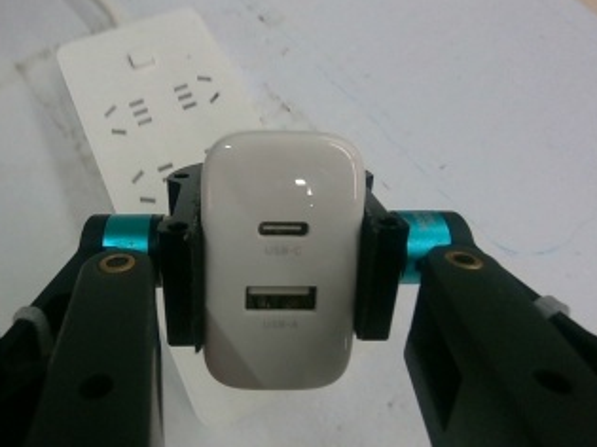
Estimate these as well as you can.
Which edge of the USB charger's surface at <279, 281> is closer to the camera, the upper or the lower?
the upper edge
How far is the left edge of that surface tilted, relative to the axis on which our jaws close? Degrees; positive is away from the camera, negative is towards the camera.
1
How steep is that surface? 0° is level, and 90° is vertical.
31 deg
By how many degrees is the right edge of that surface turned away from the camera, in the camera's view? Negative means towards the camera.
6
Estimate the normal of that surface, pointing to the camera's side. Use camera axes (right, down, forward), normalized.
x=0.14, y=0.19, z=-0.97
